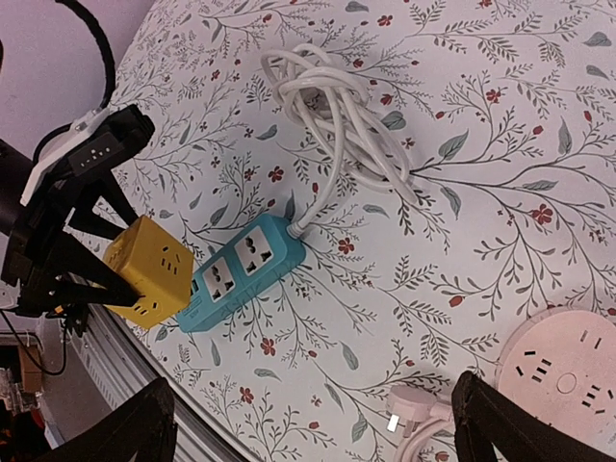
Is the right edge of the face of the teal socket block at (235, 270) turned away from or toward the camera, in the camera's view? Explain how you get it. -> Normal (right, down, forward): (-0.48, -0.14, -0.87)
Result: Toward.
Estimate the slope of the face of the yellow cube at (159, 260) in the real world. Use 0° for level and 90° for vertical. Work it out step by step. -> Normal (right, down, forward): (0.82, -0.50, -0.28)
Up: (-0.48, -0.14, -0.87)
Result: 85°.
